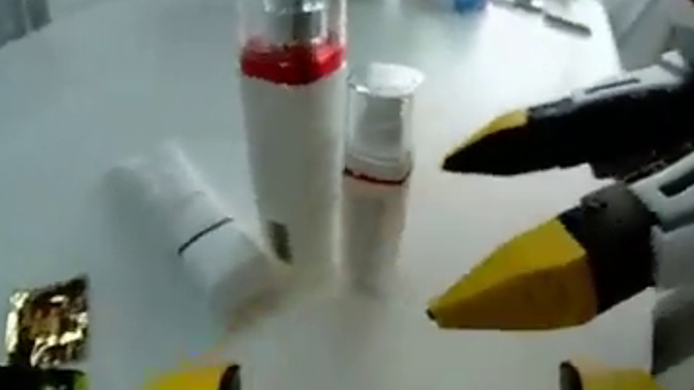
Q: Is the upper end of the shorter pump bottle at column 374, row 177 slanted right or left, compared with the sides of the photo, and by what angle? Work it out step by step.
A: Ends: upper column 382, row 62; lower column 368, row 292
Result: 4° right.
